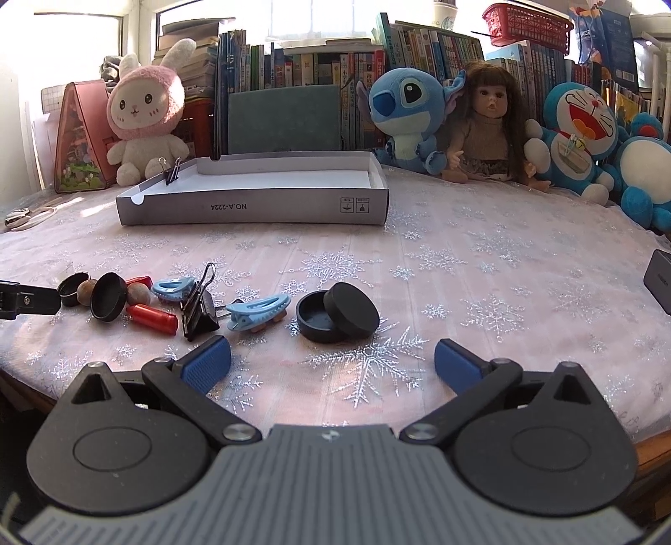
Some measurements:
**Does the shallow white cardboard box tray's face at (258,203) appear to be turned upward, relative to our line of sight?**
Nope.

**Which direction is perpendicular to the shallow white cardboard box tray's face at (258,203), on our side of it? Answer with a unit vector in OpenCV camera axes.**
(-0.04, 0.53, -0.85)

